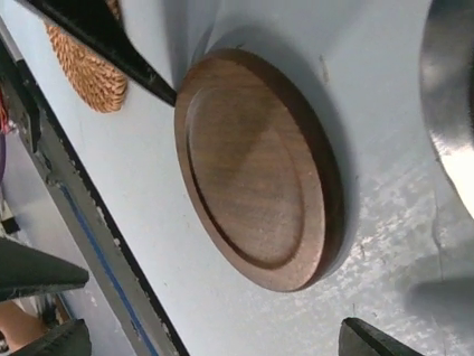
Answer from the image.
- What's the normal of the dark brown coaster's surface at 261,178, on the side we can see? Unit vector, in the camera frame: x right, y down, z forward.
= (-0.79, 0.31, -0.52)
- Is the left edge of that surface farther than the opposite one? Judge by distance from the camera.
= yep
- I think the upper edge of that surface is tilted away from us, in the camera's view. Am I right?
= nope
